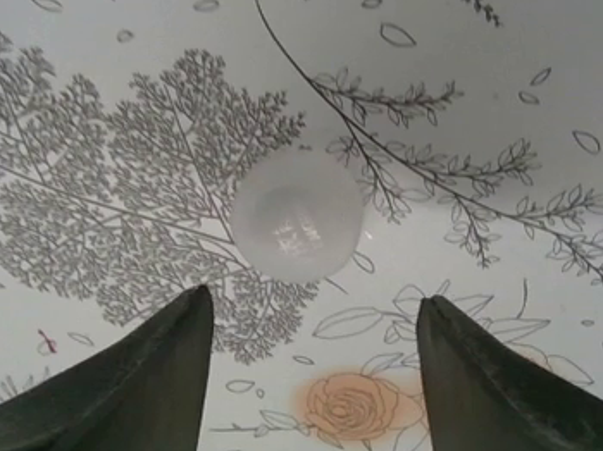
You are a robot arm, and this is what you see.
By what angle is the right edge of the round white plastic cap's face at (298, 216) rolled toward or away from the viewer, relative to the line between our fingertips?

Toward the viewer by 6°

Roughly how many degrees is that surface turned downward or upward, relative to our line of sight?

Downward by 27°

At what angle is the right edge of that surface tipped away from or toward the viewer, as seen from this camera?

Toward the viewer by 8°

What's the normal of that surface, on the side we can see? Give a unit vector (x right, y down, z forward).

x=-0.13, y=0.46, z=-0.88

